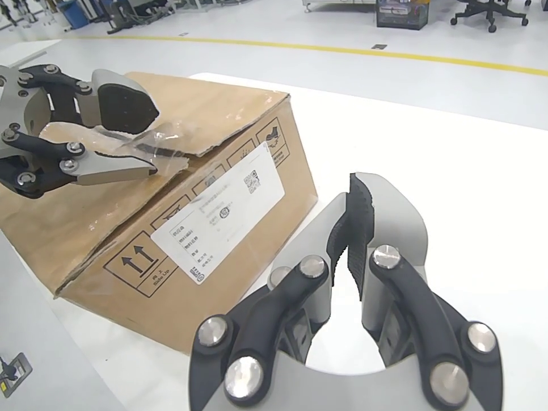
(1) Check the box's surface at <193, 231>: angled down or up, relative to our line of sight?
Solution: down
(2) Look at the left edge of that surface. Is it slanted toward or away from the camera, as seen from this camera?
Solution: toward the camera
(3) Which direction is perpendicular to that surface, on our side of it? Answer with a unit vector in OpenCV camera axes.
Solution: [0.73, 0.30, -0.61]
